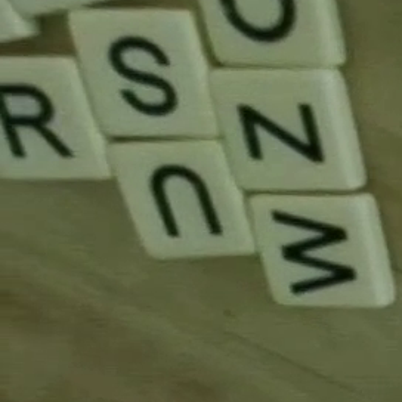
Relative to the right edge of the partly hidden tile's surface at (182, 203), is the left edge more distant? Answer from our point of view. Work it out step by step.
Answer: Normal (right, down, forward): x=-0.54, y=0.27, z=-0.79
Result: Yep.
